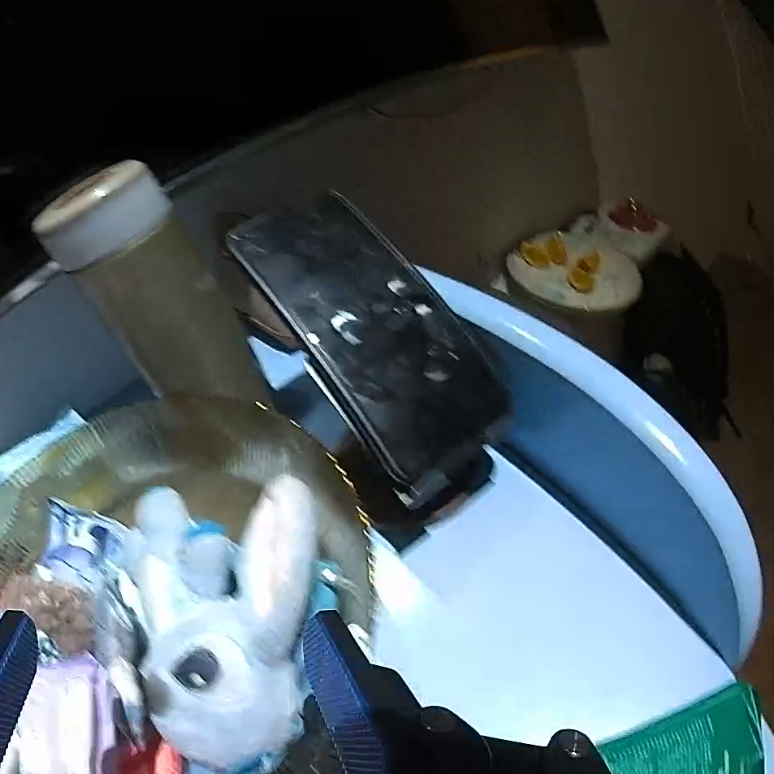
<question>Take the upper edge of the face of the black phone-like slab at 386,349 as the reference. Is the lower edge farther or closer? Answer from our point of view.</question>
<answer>Closer.</answer>
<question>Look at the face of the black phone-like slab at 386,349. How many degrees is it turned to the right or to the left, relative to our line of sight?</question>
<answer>Right by 12 deg.</answer>
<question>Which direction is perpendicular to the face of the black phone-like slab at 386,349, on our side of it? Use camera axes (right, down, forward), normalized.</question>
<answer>(0.20, -0.37, -0.91)</answer>
